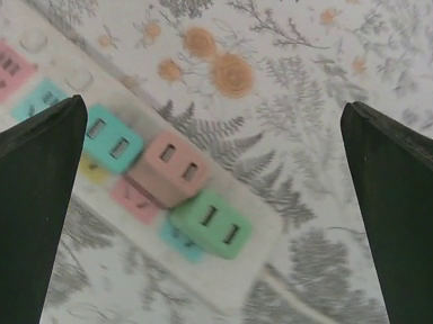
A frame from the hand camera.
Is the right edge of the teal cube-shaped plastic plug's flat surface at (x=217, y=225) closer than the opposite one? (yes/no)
No
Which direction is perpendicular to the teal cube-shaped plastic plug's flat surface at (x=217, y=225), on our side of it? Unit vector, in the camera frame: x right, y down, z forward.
(0.38, -0.11, -0.92)
